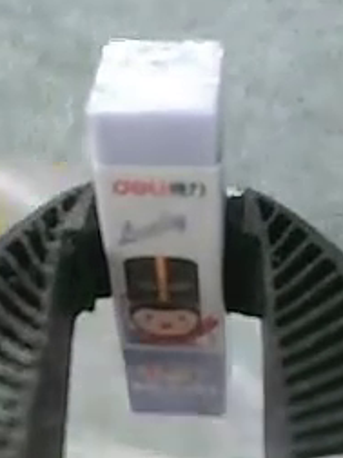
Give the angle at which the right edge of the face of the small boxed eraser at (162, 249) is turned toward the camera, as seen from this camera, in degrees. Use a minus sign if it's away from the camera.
7

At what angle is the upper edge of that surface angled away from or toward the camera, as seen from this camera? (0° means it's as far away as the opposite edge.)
toward the camera by 45°

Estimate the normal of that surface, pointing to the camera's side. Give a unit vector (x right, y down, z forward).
x=-0.07, y=0.69, z=-0.72

